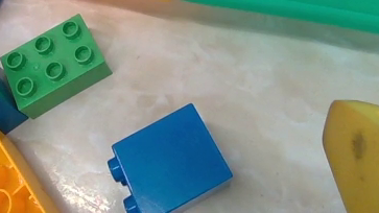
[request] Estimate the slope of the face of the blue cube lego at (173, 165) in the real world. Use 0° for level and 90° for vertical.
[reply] 1 degree.
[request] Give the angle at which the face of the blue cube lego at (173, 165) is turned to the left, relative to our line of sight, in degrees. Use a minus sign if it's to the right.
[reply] 4
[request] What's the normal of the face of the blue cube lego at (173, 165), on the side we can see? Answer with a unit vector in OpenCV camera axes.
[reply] (-0.03, -0.25, -0.97)
